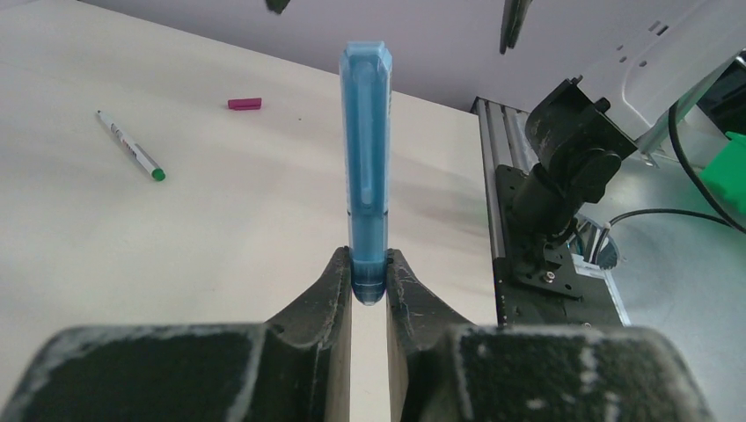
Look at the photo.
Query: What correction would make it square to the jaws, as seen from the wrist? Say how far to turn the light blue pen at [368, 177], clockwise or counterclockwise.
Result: 0°
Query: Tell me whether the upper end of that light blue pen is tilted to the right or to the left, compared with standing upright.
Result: to the left
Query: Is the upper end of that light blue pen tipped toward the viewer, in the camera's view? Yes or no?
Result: yes
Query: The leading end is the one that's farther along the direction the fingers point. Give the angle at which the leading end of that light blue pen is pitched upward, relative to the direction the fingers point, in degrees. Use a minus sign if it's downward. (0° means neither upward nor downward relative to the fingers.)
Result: 68
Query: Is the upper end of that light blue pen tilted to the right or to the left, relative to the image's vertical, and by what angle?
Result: to the left by 1°
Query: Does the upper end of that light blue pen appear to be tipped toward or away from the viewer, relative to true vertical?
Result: away from the viewer
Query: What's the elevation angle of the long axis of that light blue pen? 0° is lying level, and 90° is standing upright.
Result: 71°
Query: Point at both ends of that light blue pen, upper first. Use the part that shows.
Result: [366, 42] and [370, 304]
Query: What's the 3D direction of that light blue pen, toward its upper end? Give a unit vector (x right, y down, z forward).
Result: [-0.01, -0.88, -0.48]
